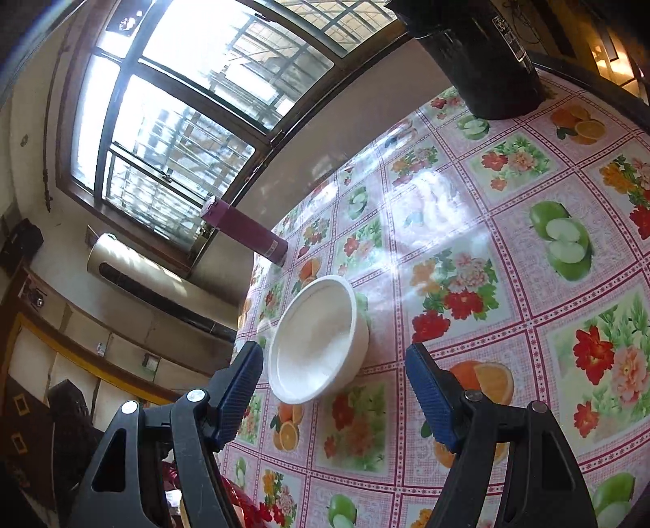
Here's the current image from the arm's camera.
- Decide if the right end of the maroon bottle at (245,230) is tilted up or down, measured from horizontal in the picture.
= Down.
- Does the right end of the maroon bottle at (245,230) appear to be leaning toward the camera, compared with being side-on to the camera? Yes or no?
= No.
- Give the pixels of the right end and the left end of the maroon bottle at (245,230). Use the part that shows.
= (287,256) and (204,205)
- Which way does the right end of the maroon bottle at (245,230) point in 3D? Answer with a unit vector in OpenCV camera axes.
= [0.74, 0.48, 0.47]
